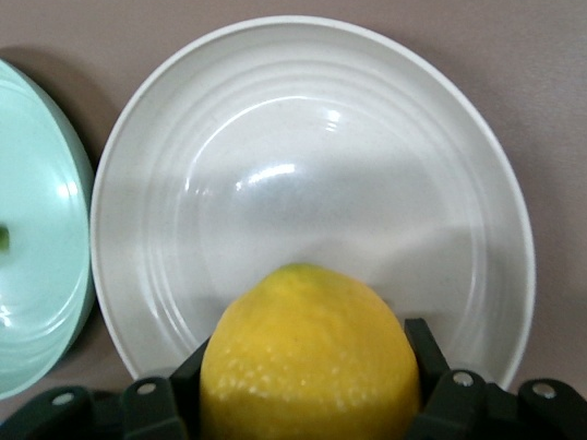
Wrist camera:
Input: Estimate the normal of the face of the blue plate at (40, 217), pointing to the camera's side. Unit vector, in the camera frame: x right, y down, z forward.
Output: x=-0.43, y=0.17, z=-0.89
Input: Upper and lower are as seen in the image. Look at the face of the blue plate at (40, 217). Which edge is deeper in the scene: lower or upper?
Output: lower
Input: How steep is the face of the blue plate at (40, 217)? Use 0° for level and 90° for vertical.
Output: 1 degree
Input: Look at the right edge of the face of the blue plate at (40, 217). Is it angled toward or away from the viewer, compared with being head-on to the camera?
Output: toward
